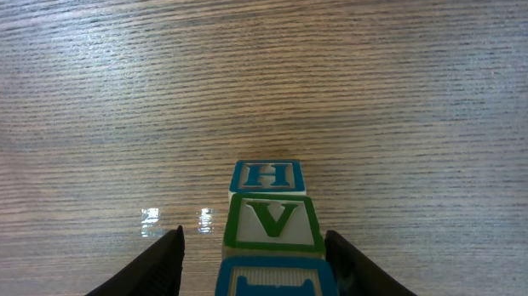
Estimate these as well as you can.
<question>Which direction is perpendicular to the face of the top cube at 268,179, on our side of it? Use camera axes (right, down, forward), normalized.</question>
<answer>(-0.01, -0.92, -0.40)</answer>
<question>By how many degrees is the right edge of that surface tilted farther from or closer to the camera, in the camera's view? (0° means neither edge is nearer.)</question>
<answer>0 degrees</answer>
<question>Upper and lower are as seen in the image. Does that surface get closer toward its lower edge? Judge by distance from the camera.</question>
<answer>yes</answer>
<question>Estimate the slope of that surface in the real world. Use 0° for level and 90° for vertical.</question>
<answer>88 degrees</answer>
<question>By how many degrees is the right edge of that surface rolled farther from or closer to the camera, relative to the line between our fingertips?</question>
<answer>closer by 2 degrees</answer>
